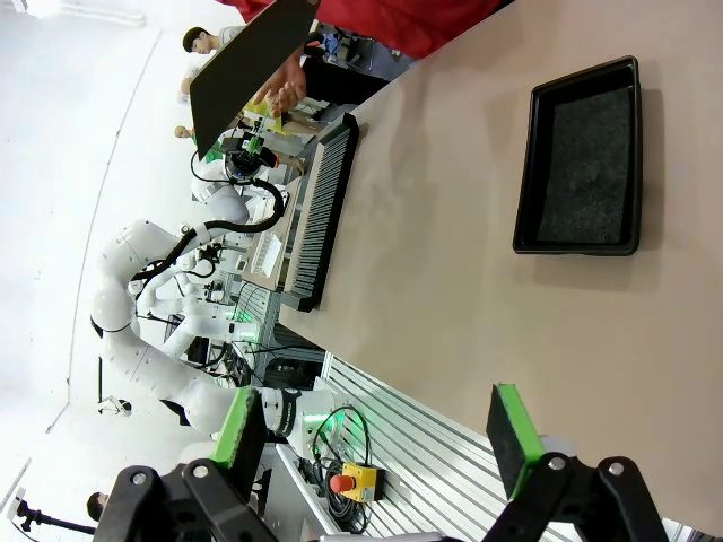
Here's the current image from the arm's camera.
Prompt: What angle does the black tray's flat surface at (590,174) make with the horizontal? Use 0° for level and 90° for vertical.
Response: 1°

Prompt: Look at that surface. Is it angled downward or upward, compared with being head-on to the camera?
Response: up

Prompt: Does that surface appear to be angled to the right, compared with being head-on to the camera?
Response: no

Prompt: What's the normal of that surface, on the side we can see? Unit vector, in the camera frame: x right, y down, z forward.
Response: (-0.88, -0.23, -0.41)

